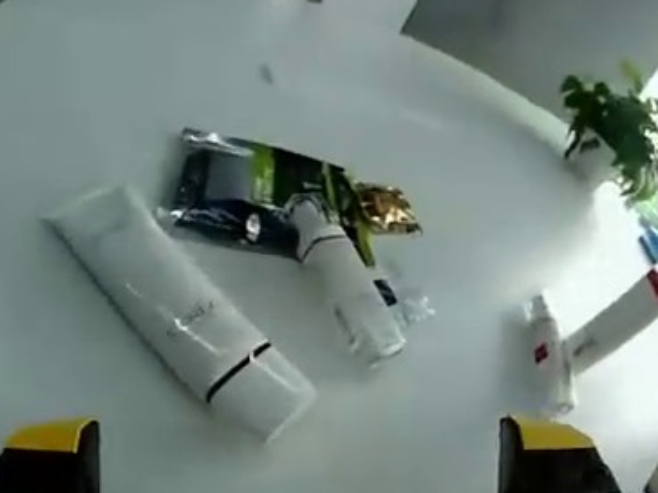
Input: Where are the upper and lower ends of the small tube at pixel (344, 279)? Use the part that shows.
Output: (297, 201) and (389, 357)
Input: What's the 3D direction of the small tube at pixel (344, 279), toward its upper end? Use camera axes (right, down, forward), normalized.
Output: (-0.46, -0.77, 0.43)
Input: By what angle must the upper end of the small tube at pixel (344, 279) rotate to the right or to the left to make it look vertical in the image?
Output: turn it 30 degrees to the right
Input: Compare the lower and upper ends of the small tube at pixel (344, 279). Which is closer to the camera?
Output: the lower end
